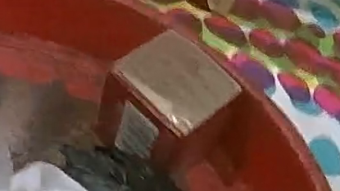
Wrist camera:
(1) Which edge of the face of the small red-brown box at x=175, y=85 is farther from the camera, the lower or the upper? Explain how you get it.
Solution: Normal (right, down, forward): [0.25, -0.61, -0.75]
Result: the upper edge
